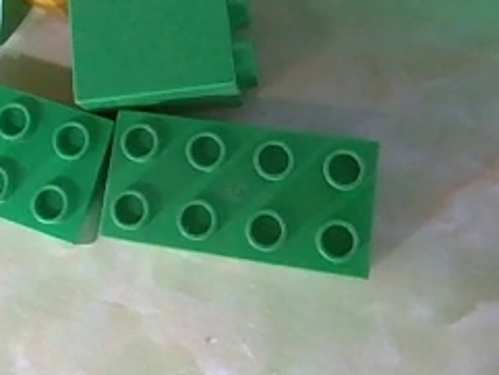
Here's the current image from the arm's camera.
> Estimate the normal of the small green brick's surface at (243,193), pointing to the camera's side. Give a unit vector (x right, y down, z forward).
(-0.06, -0.07, -1.00)
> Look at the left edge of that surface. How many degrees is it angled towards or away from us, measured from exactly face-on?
Away by 4 degrees.
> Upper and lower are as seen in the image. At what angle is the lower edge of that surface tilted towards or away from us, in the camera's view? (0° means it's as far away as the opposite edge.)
Towards by 4 degrees.
